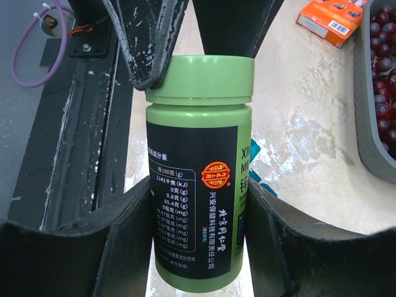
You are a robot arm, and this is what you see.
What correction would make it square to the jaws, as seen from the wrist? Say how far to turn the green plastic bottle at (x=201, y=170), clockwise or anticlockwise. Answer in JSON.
{"turn": "anticlockwise", "degrees": 2}
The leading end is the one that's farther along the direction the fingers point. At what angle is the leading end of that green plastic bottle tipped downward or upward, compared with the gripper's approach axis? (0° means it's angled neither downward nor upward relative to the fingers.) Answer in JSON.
{"direction": "up", "degrees": 52}
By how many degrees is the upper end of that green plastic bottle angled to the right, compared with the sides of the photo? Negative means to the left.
2
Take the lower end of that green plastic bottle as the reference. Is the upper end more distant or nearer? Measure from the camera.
Nearer
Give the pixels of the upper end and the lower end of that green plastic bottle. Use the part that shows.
(x=205, y=55) and (x=197, y=292)
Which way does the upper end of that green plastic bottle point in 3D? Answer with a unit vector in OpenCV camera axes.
(0.03, -0.98, -0.21)
